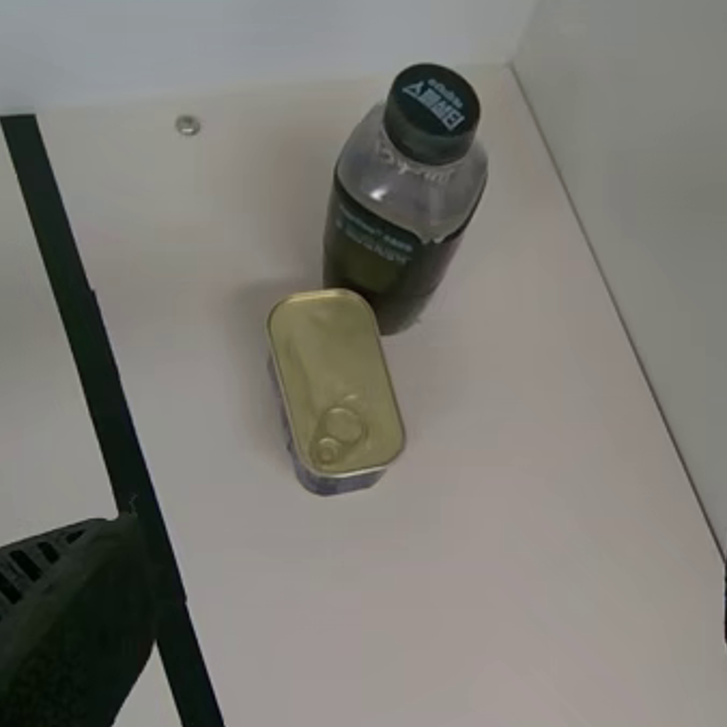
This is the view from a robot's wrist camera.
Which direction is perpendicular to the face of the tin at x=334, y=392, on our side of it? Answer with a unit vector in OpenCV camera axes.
x=0.12, y=-0.38, z=-0.92
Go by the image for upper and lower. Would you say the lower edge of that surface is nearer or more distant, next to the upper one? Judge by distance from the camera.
Nearer.
